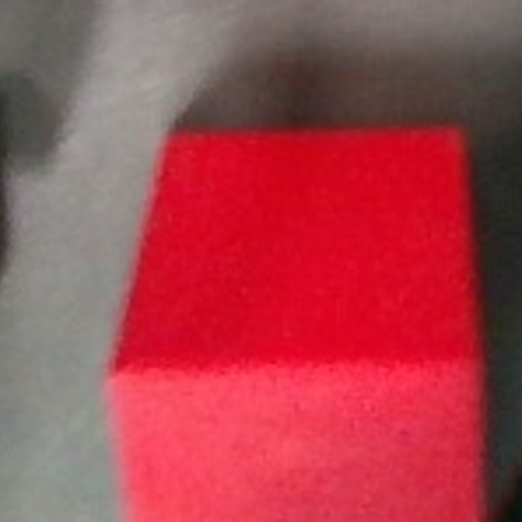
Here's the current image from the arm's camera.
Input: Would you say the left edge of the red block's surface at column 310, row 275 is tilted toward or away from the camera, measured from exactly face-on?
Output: away
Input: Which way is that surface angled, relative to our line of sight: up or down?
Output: up
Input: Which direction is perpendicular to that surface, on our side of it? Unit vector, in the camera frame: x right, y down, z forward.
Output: [-0.12, -0.75, -0.66]
